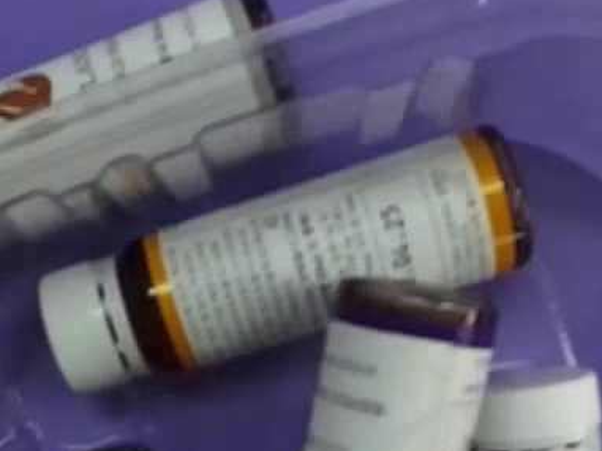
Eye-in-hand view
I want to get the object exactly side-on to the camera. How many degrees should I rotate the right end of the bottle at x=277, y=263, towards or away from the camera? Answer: turn it 2 degrees away from the camera
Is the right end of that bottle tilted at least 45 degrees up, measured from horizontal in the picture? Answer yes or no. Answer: no
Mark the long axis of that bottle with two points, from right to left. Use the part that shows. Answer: x=518, y=173 and x=50, y=347
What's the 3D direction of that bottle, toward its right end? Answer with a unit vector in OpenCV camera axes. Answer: [0.94, -0.34, 0.00]
